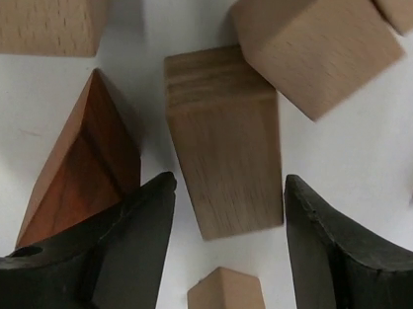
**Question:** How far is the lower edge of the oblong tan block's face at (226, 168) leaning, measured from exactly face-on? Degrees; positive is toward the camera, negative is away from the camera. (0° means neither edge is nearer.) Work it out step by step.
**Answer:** Normal (right, down, forward): (0.07, 0.68, -0.73)
Result: -45

